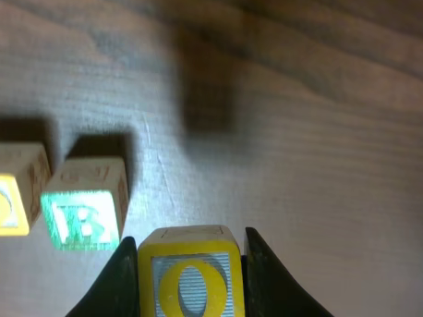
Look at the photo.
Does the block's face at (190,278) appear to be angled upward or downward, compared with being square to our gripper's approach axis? up
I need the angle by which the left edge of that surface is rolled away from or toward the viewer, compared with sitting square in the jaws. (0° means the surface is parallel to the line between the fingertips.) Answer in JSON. {"direction": "away", "degrees": 1}
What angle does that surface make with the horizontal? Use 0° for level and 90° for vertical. 26°
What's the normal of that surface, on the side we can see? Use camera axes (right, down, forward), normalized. (0.07, 0.02, -1.00)
